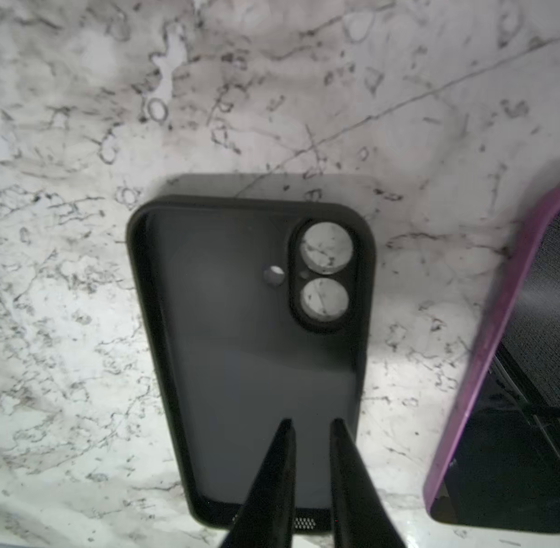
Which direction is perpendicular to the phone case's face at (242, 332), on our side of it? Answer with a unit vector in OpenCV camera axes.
x=-0.11, y=0.43, z=-0.90

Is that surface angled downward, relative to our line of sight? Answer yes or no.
Yes.

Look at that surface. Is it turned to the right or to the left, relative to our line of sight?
Left.

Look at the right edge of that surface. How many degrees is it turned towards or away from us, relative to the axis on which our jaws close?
1° towards.

